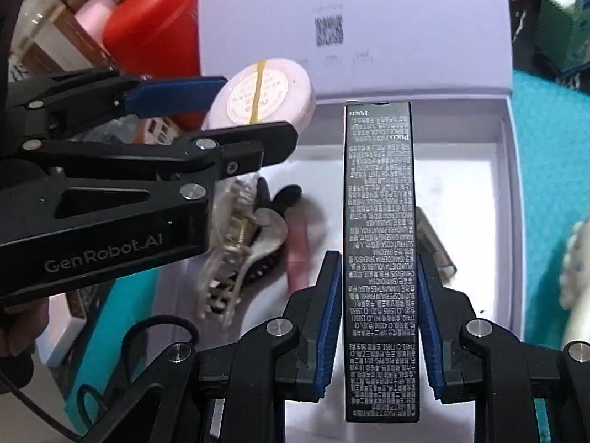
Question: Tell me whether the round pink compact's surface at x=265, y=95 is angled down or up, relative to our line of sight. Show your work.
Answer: Normal (right, down, forward): (-0.40, -0.24, -0.88)
Result: up

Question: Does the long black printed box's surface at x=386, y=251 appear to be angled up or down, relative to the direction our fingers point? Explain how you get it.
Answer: Normal (right, down, forward): (-0.29, -0.19, -0.94)
Fingers: (0.23, -0.39, 0.89)
Result: up

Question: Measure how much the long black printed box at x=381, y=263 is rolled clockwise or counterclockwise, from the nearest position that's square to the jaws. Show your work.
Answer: Ends: upper x=379, y=102; lower x=382, y=423
Axis, lower to upper (right, down, forward): (0.06, -0.98, 0.19)
Fingers: (0.23, -0.39, 0.89)
Result: 1 deg counterclockwise

